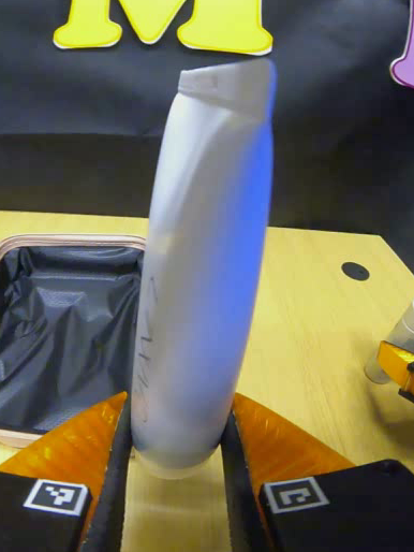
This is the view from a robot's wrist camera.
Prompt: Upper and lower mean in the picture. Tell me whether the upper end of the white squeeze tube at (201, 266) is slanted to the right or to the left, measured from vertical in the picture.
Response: to the right

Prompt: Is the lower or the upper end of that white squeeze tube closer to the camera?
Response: the upper end

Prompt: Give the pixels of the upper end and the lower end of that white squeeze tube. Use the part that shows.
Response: (227, 54) and (167, 477)

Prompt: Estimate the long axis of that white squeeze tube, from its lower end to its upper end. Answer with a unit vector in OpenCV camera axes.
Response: (0.12, -0.93, -0.34)

